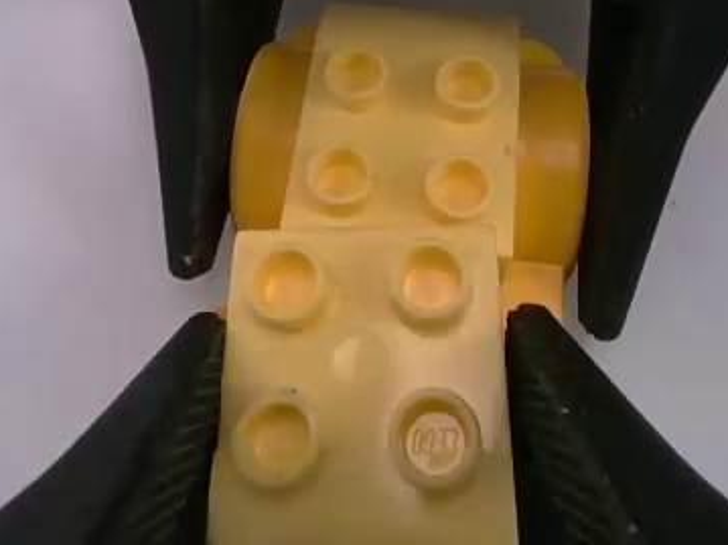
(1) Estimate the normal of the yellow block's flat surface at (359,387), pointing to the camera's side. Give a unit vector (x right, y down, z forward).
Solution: (-0.02, -0.38, -0.93)
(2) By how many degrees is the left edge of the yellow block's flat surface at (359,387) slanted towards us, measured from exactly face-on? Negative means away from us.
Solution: -1
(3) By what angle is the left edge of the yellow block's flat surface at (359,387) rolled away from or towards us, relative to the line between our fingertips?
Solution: 0 deg.
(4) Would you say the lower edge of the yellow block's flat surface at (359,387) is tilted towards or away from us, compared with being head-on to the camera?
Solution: Towards us.
